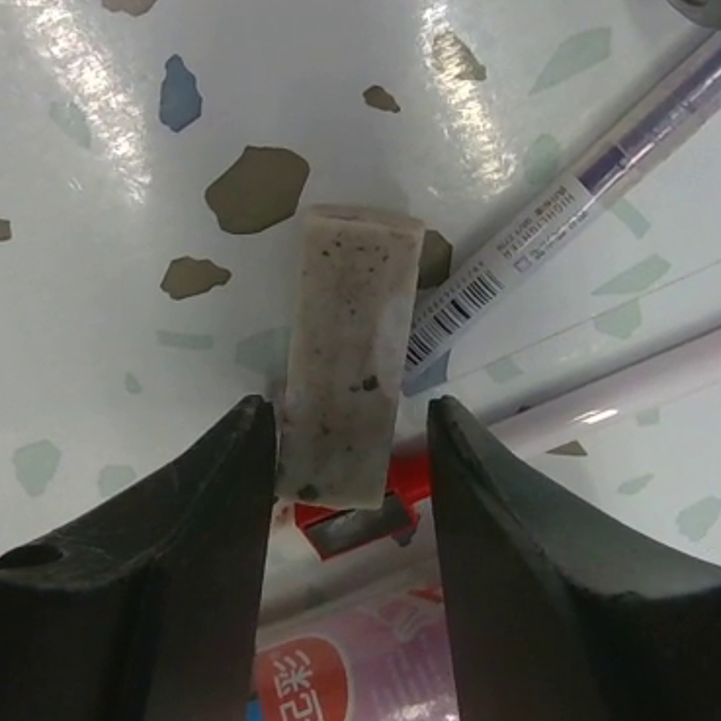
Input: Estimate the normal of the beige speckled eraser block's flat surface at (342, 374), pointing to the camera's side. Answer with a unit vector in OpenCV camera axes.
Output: x=-0.02, y=0.33, z=-0.94
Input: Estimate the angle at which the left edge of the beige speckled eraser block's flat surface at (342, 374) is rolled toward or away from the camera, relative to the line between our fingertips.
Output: 1 deg away from the camera
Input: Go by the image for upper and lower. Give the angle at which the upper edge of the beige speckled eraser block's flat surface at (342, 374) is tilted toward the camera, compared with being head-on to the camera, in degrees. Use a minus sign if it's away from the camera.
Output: 20
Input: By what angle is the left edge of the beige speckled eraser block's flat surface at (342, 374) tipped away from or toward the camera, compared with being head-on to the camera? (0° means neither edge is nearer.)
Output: 2 deg away from the camera
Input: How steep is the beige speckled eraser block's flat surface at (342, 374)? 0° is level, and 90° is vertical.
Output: 18 deg
